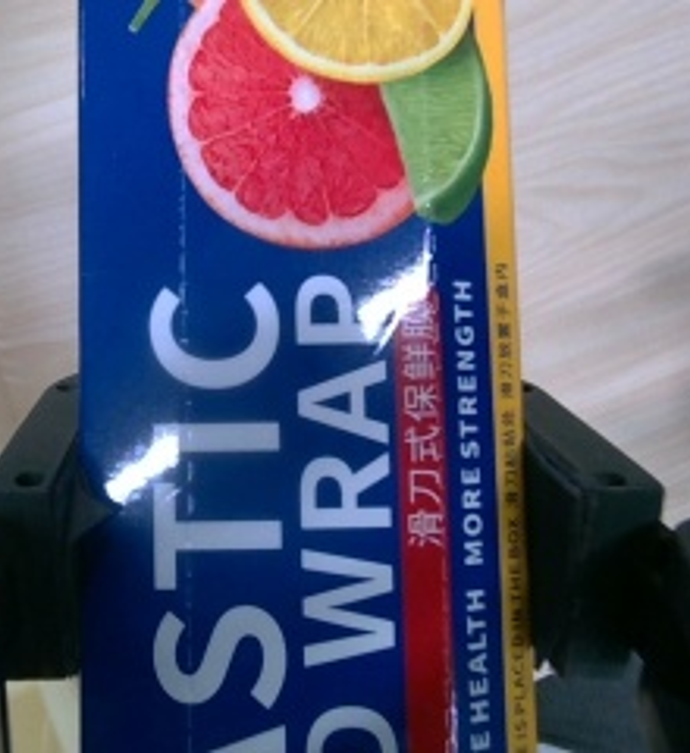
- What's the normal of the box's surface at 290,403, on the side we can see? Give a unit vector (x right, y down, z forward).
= (0.19, -0.08, -0.98)
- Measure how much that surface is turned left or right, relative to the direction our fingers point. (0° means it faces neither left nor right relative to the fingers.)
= 1° right
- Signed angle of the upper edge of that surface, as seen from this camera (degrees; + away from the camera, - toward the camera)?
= 2
